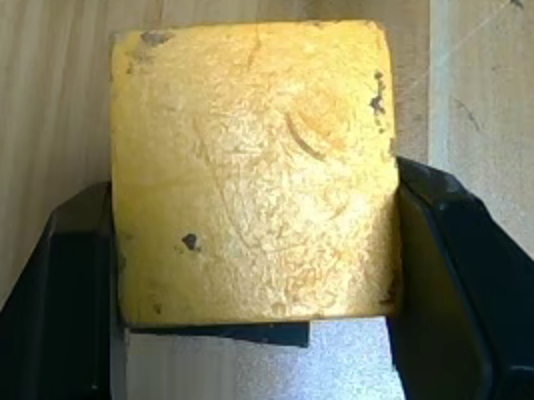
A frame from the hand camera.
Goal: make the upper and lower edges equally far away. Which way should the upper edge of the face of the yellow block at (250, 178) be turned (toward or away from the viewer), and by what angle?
turn it 7 degrees toward the viewer
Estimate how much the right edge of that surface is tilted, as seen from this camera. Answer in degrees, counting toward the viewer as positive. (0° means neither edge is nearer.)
-6
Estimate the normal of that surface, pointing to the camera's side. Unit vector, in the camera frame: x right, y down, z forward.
[0.13, -0.09, -0.99]
